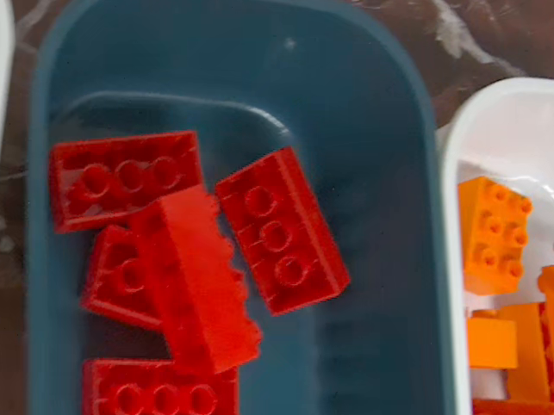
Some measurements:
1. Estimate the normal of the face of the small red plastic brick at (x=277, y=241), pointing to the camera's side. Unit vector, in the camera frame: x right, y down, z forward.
(-0.32, 0.14, -0.94)
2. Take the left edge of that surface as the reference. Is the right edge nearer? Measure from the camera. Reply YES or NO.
YES
